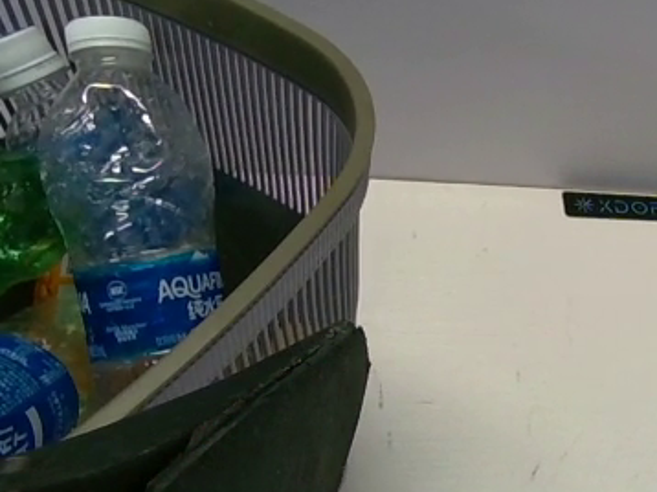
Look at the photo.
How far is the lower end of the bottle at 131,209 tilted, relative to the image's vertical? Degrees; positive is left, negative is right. -7
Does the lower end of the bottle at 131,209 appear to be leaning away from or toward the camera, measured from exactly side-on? toward
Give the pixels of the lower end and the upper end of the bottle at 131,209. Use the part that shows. 152,393 and 108,16
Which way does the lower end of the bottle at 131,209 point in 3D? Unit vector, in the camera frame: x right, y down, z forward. x=0.12, y=0.99, z=-0.09
